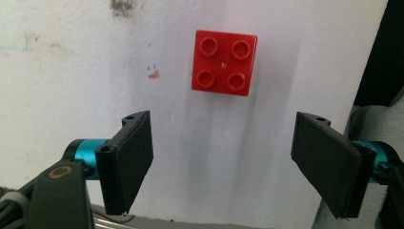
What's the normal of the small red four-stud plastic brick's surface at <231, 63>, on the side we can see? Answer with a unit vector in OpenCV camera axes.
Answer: [-0.06, 0.30, -0.95]
